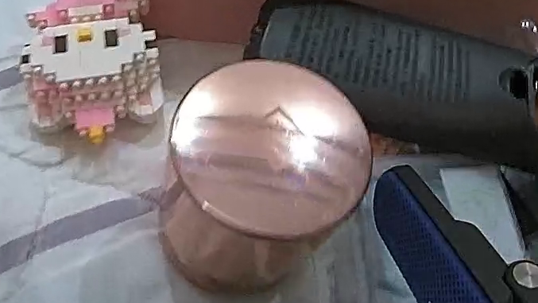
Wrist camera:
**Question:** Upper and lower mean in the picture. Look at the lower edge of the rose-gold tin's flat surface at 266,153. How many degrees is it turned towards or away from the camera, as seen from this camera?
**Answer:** 26 degrees towards the camera

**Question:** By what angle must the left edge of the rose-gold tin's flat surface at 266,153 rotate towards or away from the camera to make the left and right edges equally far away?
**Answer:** Turn it 13 degrees away from the camera

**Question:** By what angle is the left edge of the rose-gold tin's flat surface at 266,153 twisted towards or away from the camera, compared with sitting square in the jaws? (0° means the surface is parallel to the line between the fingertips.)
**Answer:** 1 degree towards the camera

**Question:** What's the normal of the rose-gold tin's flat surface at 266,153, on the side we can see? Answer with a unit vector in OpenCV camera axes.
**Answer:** [0.21, -0.43, -0.88]

